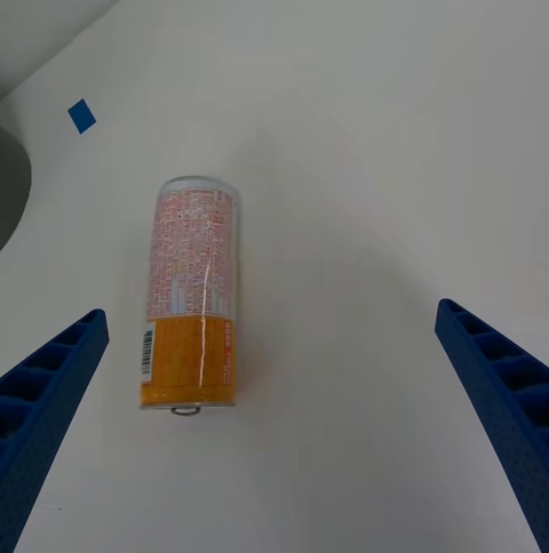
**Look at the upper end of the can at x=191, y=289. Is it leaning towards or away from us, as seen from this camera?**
Away from us.

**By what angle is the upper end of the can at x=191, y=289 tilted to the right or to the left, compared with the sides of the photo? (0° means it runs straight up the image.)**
2° to the right.

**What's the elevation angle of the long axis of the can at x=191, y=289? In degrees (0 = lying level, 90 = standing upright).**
1°.

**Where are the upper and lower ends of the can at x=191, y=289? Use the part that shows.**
x=195, y=177 and x=188, y=414

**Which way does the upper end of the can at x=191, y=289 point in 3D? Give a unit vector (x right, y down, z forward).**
(-0.05, -0.97, 0.26)

